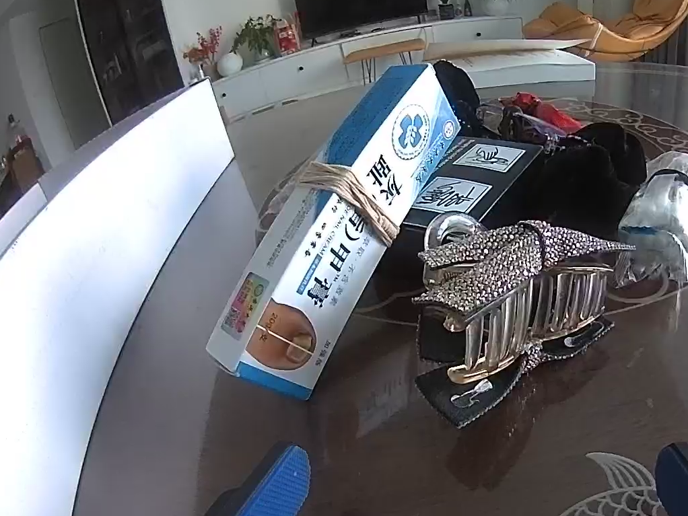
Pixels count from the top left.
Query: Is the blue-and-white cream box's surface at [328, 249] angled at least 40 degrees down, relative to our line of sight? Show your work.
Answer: Normal (right, down, forward): x=0.68, y=0.22, z=-0.70
Result: No.
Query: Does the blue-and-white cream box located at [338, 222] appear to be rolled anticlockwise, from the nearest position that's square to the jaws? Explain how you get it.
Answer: Ends: upper [442, 70]; lower [254, 386]
Axis, lower to upper (right, down, forward): x=0.48, y=-0.86, z=0.19
Fingers: x=0.30, y=-0.10, z=0.95
Result: No.
